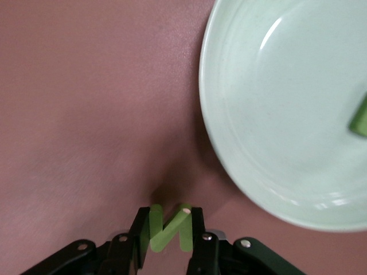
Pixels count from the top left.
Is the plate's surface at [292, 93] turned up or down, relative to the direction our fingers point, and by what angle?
down by 3 degrees
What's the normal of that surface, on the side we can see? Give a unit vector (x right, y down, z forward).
x=0.06, y=0.15, z=-0.99
